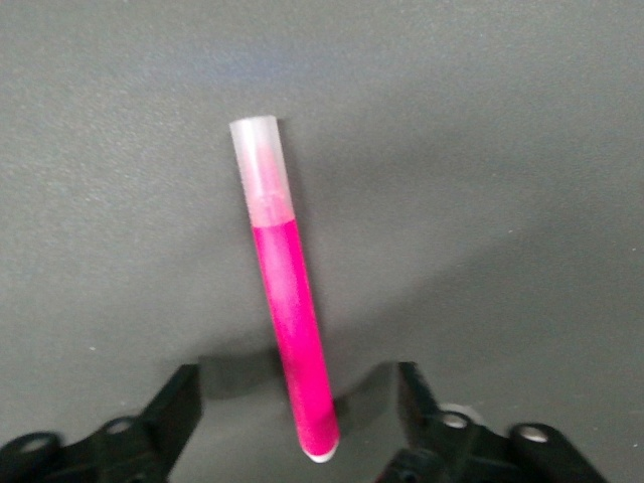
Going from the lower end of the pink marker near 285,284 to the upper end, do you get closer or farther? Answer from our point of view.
Closer.

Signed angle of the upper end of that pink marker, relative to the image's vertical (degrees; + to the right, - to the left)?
-12

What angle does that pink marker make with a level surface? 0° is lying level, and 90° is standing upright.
3 deg.

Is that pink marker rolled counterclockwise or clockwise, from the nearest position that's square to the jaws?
Counterclockwise.

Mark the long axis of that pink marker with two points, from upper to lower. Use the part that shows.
251,117 and 322,462

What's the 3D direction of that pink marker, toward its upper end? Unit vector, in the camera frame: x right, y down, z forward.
x=-0.18, y=-0.97, z=-0.17

